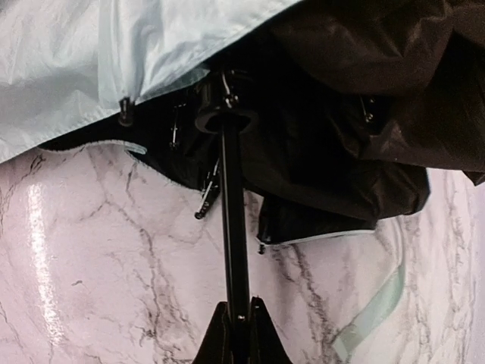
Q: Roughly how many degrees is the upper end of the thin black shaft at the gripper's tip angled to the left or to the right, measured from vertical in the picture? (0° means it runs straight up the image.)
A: 4 deg to the left
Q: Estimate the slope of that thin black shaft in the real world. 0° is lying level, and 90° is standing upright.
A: 2 deg
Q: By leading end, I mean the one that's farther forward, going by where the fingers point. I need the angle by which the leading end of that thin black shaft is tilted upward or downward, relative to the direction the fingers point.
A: 53 deg upward
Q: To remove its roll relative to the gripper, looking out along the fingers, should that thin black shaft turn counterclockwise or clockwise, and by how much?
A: turn it 4 deg clockwise
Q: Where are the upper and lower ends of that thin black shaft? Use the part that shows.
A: <228, 119> and <243, 363>
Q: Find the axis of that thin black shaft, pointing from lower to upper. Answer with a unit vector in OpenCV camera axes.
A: x=-0.07, y=-0.98, z=0.18
